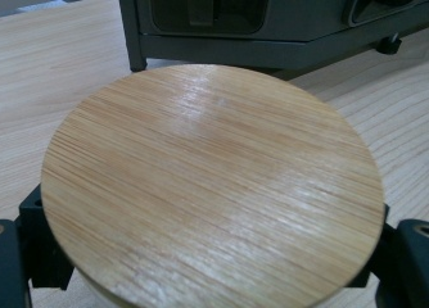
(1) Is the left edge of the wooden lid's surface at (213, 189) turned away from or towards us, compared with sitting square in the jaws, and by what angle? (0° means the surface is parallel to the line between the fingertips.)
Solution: Away from us by 2 degrees
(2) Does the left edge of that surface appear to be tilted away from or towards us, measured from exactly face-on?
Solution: Towards us
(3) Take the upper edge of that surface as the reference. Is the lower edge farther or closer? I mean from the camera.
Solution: Closer
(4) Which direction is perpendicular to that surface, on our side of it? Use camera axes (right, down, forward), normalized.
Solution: x=0.12, y=-0.62, z=-0.77
